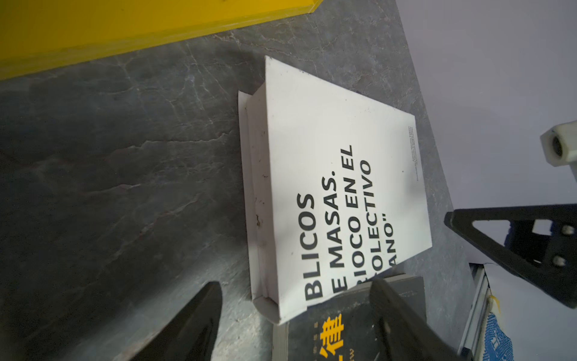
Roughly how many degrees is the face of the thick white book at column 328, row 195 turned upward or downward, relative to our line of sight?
5 degrees upward.
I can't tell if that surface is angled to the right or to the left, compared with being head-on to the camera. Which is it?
To the right.
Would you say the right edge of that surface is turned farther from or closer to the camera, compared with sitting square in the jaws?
Farther from the camera.
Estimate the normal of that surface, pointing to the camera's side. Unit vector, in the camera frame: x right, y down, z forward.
x=0.55, y=-0.11, z=-0.83
